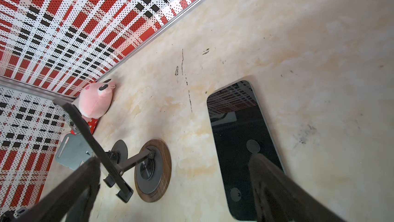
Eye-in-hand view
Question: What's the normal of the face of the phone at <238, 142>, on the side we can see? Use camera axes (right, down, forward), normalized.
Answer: x=-0.57, y=-0.23, z=-0.79

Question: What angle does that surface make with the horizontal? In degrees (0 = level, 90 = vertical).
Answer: 1°.

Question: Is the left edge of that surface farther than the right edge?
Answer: Yes.

